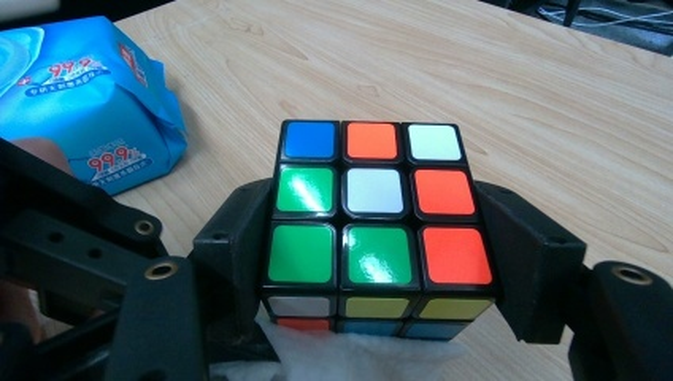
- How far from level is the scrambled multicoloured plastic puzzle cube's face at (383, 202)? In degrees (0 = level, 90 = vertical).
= 7 degrees
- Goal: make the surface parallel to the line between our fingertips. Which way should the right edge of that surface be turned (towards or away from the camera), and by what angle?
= 0 degrees
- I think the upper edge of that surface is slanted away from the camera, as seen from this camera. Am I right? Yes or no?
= Yes
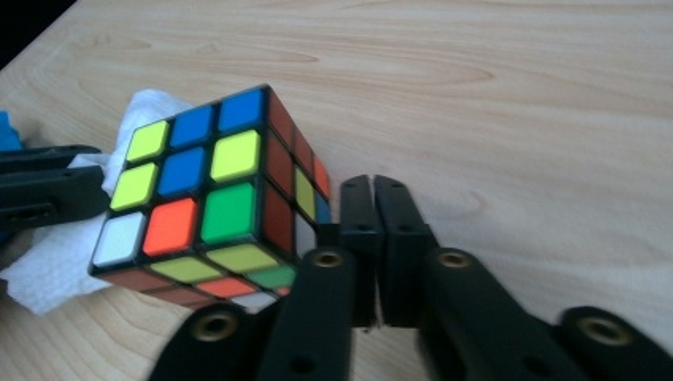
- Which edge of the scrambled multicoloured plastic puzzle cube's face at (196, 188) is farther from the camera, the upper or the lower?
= Upper
